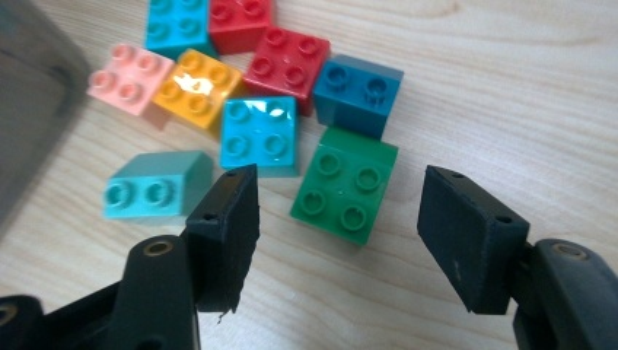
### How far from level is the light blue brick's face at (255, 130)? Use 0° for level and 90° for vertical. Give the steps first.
Normal (right, down, forward): x=-0.10, y=-0.22, z=-0.97
Up: x=-0.10, y=-0.26, z=-0.96
Result: 3 degrees

